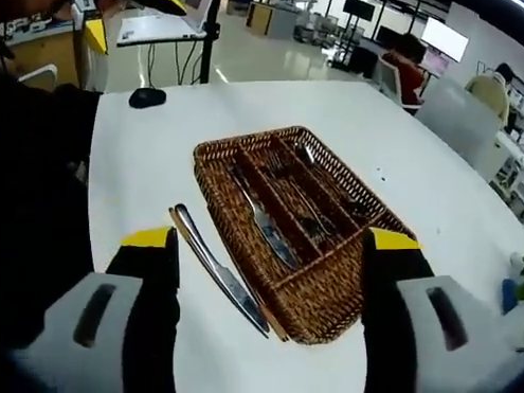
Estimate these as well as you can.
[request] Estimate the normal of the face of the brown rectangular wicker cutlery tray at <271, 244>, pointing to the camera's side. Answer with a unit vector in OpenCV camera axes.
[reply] [0.19, -0.58, -0.79]
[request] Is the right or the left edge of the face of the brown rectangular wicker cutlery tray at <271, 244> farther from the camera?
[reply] The right edge.
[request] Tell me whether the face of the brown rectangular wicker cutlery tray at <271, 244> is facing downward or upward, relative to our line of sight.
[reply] Upward.
